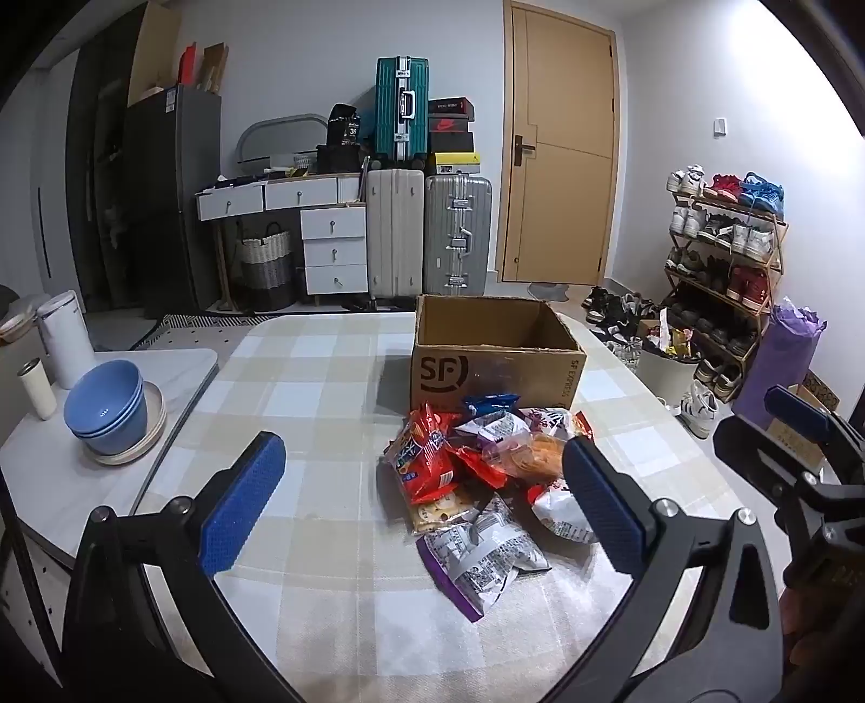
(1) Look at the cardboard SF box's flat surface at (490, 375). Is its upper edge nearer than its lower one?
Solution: yep
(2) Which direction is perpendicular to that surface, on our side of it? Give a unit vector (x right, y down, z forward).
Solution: x=-0.01, y=0.49, z=-0.87
